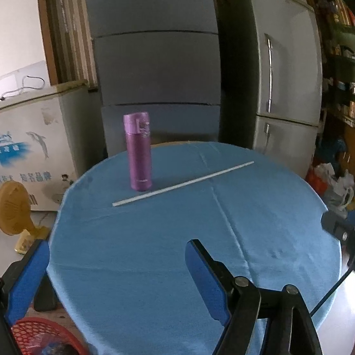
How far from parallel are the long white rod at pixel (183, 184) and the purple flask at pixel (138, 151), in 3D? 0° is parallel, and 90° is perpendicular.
88°
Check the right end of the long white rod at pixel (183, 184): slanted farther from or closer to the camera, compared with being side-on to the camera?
Farther from the camera
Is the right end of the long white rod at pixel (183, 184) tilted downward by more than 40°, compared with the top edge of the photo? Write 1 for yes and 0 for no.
0
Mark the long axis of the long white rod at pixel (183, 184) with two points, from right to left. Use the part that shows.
(253, 162) and (112, 205)
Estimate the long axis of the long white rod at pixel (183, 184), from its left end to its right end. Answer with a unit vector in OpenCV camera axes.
(0.84, -0.24, 0.48)
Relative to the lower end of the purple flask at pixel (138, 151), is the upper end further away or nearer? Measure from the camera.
Nearer
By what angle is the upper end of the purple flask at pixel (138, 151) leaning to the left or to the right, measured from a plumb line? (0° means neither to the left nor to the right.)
To the left by 1°
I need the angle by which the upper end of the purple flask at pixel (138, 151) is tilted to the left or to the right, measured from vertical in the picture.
To the left by 5°
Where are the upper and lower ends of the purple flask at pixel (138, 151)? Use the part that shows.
(135, 112) and (142, 191)
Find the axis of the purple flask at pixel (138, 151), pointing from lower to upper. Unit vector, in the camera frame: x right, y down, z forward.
(0.04, -0.84, -0.55)
